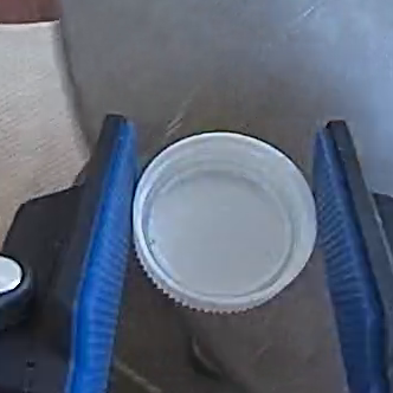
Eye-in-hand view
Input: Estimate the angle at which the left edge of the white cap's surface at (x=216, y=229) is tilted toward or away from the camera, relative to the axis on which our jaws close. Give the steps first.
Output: Normal (right, down, forward): (0.20, -0.23, -0.95)
Line between the fingertips: (1.00, 0.01, -0.02)
Result: Toward the camera by 13 deg.
